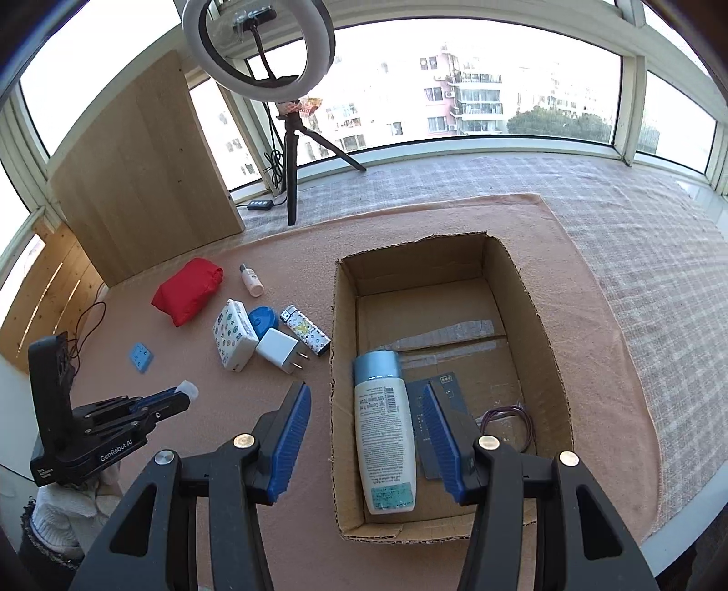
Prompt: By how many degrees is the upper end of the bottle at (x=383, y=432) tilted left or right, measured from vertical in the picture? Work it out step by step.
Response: Ends: upper (x=373, y=351); lower (x=394, y=513)
Result: 7 deg left

